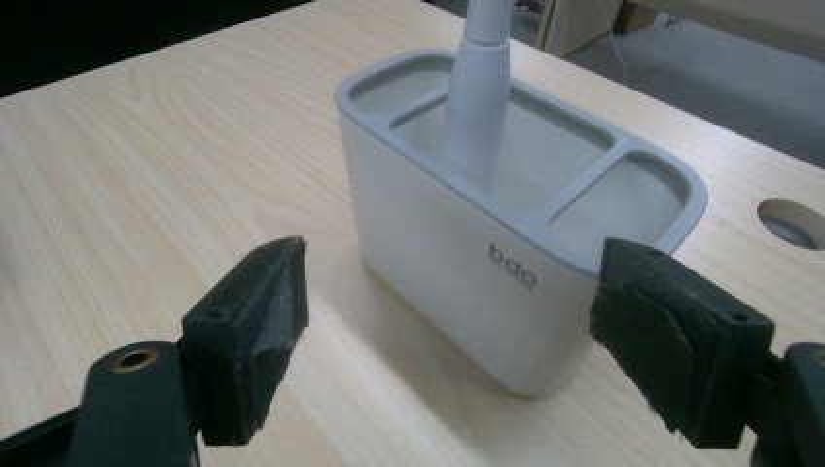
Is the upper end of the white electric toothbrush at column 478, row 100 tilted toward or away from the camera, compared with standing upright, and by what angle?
7° away from the camera
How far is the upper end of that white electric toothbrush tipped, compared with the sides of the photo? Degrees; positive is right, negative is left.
6
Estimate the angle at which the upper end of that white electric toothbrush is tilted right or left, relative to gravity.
3° left
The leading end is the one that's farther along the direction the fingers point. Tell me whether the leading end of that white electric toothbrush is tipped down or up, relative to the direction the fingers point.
Down
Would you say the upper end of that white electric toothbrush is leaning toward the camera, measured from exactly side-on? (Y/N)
Y
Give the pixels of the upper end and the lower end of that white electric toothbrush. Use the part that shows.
column 489, row 0 and column 468, row 188
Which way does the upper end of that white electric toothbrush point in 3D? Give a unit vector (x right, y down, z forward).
x=0.00, y=-0.73, z=-0.68
